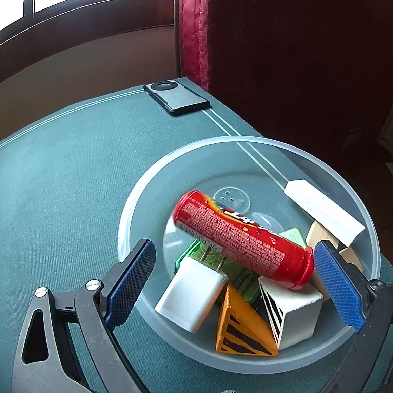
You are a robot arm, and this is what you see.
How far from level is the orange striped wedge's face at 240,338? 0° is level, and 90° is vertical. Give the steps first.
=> Normal (right, down, forward): (-0.15, 0.10, -0.98)
Up: (0.00, -0.64, -0.77)
Result: 46°
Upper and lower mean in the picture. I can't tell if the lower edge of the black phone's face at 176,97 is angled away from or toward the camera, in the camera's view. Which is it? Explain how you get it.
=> Normal (right, down, forward): (-0.01, -0.64, -0.77)
Result: toward
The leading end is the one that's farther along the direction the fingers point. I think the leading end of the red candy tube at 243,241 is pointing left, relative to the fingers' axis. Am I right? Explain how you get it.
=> Ends: left 177,202; right 311,277
Axis, right to left (right, down, forward): (-0.82, -0.49, 0.30)
Fingers: (0.16, -0.33, 0.93)
Result: yes
